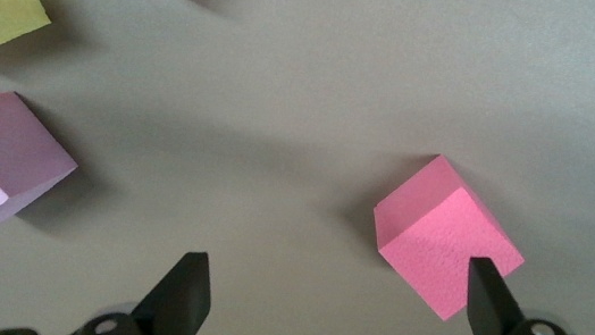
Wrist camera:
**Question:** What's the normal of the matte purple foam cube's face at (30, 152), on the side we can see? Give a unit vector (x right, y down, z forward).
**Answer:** (0.79, -0.54, -0.29)

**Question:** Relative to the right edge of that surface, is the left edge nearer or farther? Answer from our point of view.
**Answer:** nearer

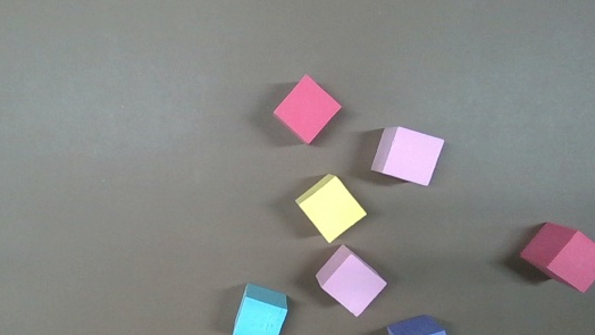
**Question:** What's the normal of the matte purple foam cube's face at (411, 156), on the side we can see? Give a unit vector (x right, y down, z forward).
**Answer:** (0.08, 0.04, -1.00)

